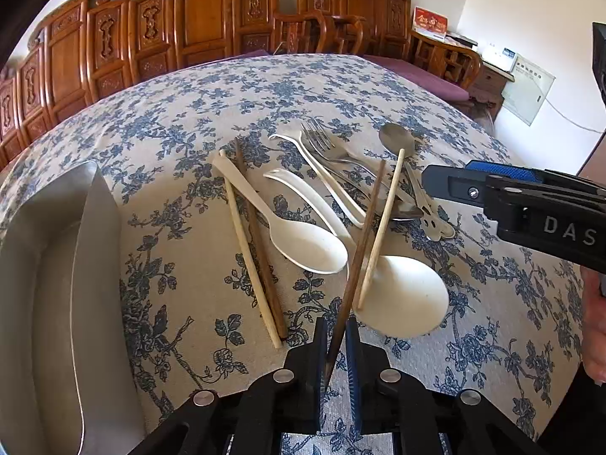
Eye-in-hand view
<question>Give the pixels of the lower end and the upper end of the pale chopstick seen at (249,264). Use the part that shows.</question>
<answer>(279,348) and (226,177)</answer>
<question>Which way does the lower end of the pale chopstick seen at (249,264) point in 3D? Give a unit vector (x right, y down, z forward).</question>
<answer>x=0.36, y=0.71, z=-0.60</answer>
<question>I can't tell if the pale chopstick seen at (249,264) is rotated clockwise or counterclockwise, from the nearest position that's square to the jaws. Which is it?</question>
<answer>CCW</answer>
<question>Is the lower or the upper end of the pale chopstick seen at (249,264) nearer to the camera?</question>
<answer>lower</answer>
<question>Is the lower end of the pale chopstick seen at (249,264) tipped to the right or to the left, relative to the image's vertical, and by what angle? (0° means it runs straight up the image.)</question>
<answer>17° right</answer>
